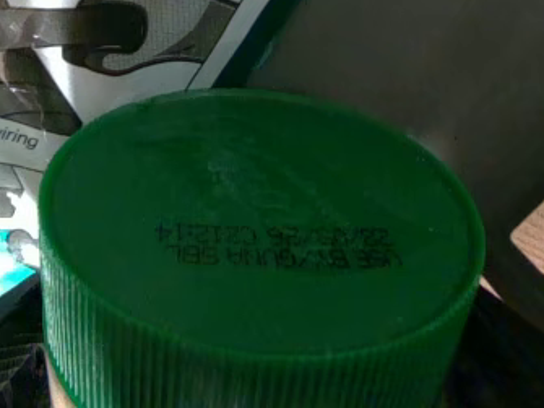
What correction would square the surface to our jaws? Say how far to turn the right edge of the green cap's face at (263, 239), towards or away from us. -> Turn it towards us by 4 degrees.
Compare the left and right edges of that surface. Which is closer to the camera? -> Left.
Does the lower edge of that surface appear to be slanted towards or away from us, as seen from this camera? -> Towards.
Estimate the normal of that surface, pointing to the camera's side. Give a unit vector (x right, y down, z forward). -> [0.12, -0.71, -0.70]
